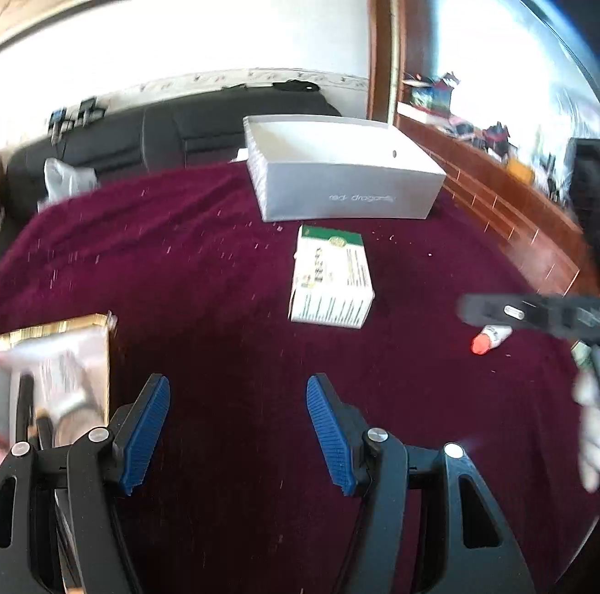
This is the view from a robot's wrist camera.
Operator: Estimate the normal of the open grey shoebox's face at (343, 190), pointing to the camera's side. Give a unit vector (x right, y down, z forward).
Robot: [0.21, 0.82, -0.54]
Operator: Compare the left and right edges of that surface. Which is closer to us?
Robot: Left.
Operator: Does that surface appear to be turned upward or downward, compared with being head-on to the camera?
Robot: Down.
